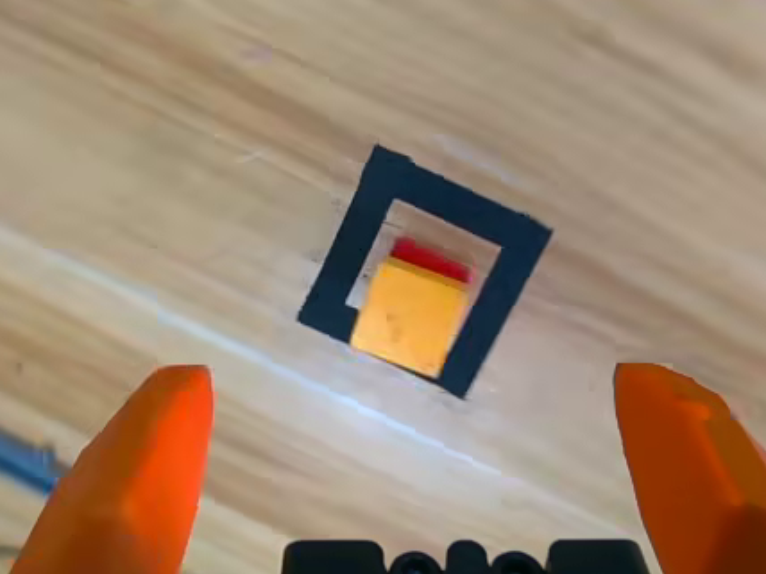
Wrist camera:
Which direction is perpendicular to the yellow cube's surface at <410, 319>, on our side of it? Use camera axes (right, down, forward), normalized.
[-0.11, 0.10, -0.99]
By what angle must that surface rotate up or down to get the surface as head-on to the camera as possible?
Turn it up by 8°
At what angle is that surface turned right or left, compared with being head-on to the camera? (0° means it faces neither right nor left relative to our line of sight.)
Left by 4°
